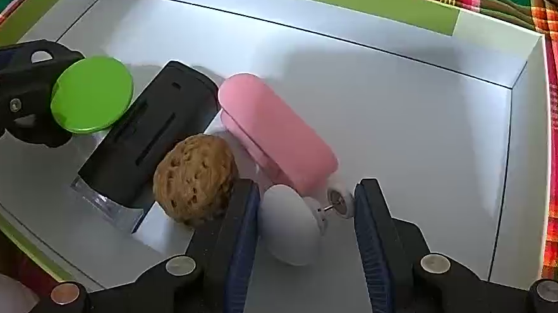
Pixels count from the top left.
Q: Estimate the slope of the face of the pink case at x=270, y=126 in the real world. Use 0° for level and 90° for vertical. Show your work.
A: Normal (right, down, forward): [-0.02, -0.37, -0.93]
Up: [-0.06, -0.51, -0.86]
Result: 9 degrees
